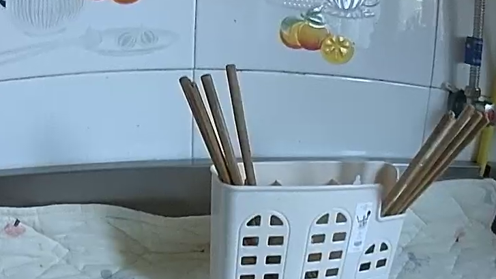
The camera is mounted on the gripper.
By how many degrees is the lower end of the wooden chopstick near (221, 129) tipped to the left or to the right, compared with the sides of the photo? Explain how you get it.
Ends: lower (237, 186); upper (205, 73)
Result: 16 deg right
